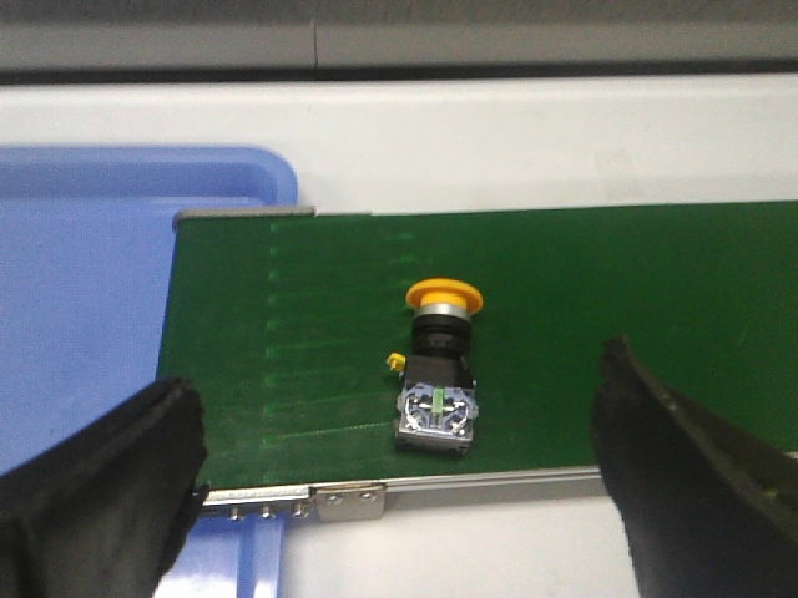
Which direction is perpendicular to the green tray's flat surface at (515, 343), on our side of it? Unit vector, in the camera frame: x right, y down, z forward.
(0.05, -0.44, -0.90)
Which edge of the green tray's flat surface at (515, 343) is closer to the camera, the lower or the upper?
Lower
